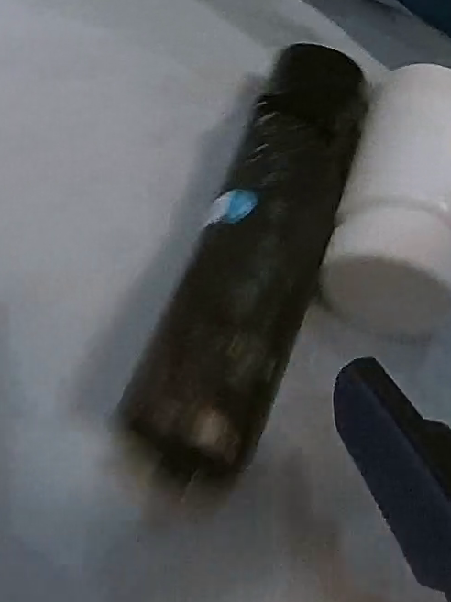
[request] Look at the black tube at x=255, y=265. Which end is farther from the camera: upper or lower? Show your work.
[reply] Ends: lower x=163, y=475; upper x=330, y=48
Axis, upper to lower (right, down, forward): x=-0.34, y=0.82, z=-0.47
Result: Upper.
